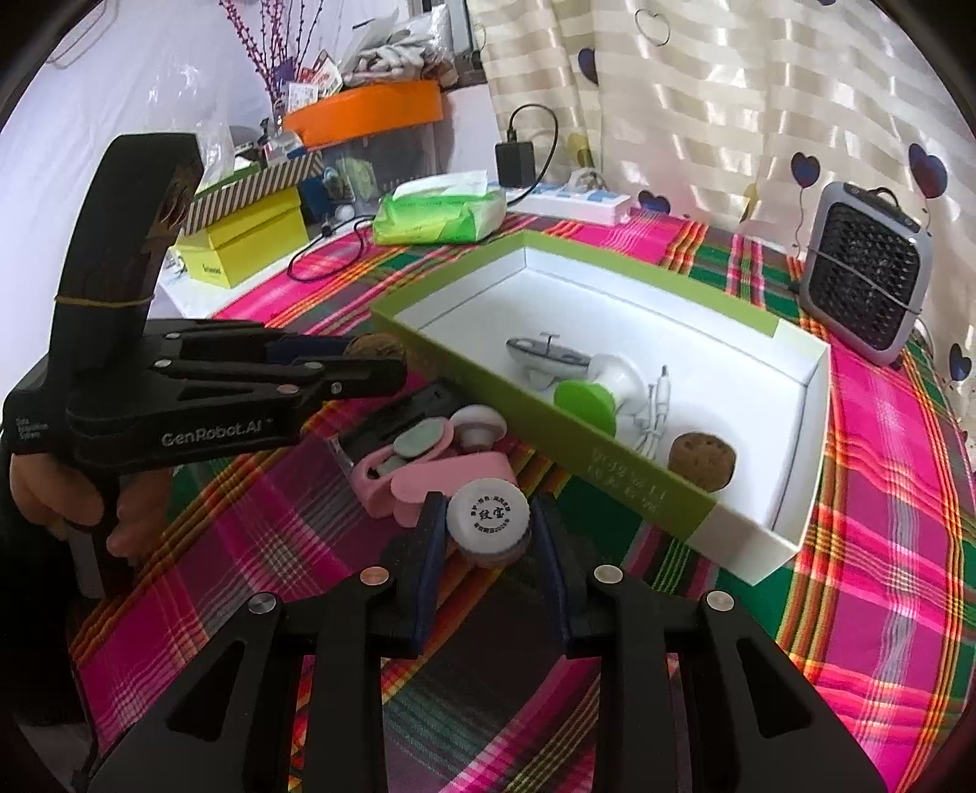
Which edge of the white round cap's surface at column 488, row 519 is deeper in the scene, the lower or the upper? the upper edge
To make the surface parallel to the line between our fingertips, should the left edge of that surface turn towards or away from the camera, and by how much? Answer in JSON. {"turn": "towards", "degrees": 5}
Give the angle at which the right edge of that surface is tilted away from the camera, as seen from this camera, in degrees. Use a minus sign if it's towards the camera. -4
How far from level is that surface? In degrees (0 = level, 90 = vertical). 9°
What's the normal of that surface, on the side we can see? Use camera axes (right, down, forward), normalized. x=-0.07, y=-0.61, z=-0.79
